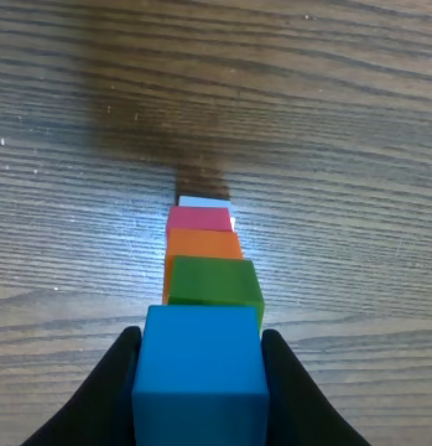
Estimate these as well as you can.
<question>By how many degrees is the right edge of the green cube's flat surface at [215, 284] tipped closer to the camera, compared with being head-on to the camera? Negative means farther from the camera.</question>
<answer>-5</answer>
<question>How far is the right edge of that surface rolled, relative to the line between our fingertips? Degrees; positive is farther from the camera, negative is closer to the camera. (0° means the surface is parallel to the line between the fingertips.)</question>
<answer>4</answer>
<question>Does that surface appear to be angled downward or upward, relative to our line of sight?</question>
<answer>Upward</answer>
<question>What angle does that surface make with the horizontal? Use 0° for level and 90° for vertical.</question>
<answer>83 degrees</answer>
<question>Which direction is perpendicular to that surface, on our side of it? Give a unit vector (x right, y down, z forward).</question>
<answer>x=0.05, y=-0.90, z=-0.43</answer>
